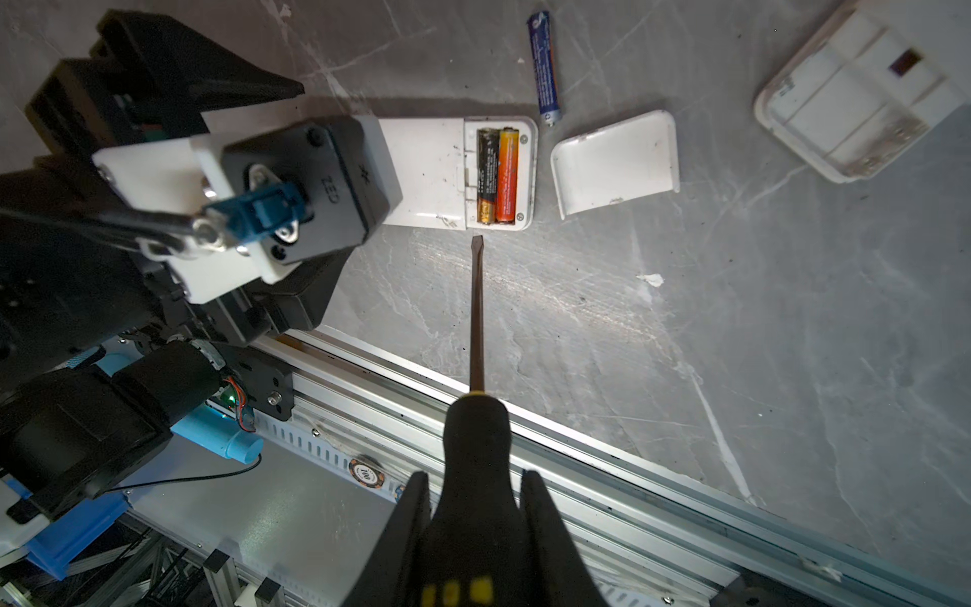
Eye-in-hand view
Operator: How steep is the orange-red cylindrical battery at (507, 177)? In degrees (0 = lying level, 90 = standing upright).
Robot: 0°
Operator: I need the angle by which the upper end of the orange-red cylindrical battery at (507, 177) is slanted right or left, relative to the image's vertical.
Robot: Right by 3°
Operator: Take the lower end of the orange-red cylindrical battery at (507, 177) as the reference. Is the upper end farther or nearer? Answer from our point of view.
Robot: Nearer
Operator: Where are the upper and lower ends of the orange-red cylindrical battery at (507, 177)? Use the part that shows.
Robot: (509, 128) and (504, 223)
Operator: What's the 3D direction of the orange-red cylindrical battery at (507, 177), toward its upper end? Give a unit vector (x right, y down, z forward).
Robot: [0.03, -0.88, -0.47]
